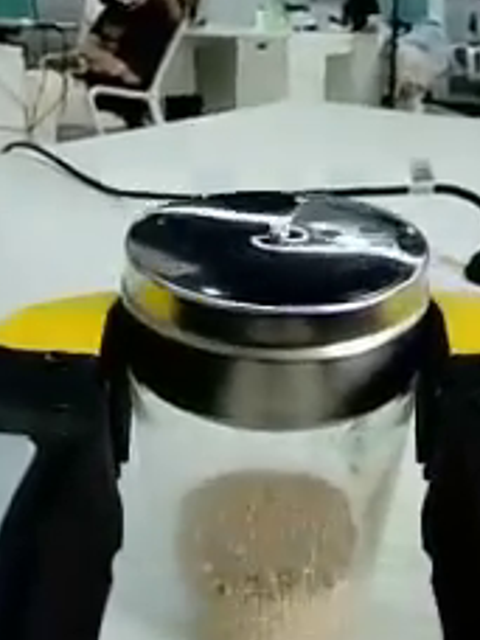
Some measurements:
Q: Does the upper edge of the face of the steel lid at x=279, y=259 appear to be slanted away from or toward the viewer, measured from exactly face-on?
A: away
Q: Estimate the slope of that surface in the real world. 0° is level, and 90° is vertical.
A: 6°
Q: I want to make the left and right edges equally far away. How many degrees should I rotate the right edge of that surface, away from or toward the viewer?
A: turn it toward the viewer by 5°
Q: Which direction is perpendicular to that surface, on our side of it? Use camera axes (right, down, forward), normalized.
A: [0.02, -0.81, -0.59]
